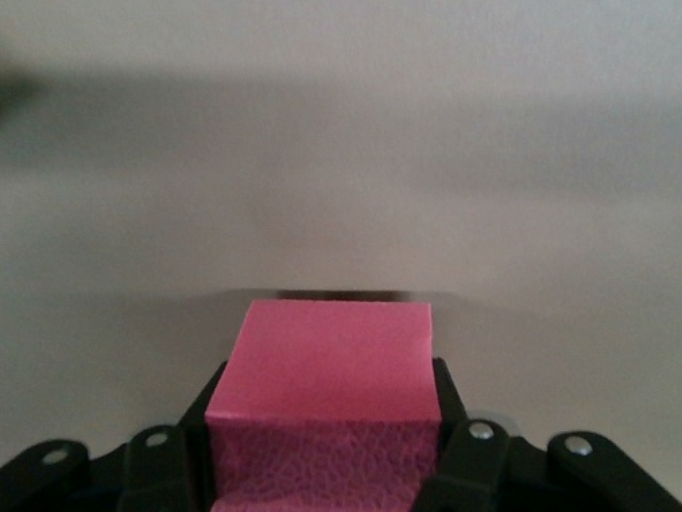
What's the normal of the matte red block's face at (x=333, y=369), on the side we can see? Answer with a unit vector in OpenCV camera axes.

(-0.01, -0.91, -0.41)

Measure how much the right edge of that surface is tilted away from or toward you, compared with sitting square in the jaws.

1° away from me.

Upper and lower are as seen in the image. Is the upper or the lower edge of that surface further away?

The upper edge.

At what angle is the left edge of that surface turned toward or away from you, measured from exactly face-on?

2° away from me.

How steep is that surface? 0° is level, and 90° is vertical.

88°.

